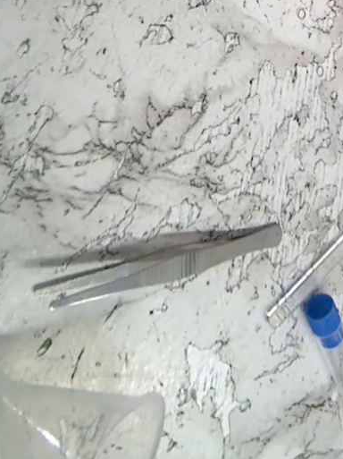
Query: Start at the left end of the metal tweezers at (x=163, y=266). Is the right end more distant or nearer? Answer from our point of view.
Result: more distant
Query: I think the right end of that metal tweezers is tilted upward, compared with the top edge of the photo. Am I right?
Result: yep
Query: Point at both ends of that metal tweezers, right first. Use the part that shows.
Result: (x=282, y=233) and (x=34, y=302)
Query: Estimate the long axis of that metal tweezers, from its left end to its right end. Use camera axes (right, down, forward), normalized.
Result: x=0.83, y=-0.16, z=0.54
